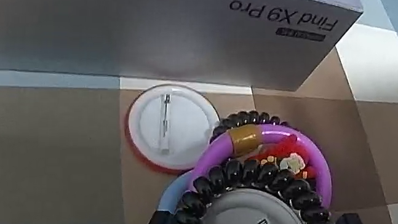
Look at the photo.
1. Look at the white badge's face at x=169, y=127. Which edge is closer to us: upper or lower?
The lower edge.
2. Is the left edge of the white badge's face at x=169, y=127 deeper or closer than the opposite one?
Closer.
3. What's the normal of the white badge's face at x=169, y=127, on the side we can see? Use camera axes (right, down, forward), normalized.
(0.25, -0.48, -0.84)
